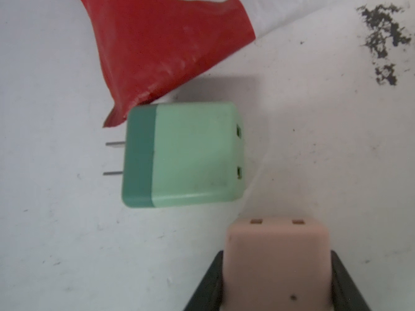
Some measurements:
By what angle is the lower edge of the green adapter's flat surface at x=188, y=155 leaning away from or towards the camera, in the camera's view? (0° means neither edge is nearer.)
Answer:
towards by 8 degrees
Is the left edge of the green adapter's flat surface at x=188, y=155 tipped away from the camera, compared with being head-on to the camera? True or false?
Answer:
true
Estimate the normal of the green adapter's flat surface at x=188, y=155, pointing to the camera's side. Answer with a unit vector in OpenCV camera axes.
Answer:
x=-0.29, y=-0.13, z=-0.95
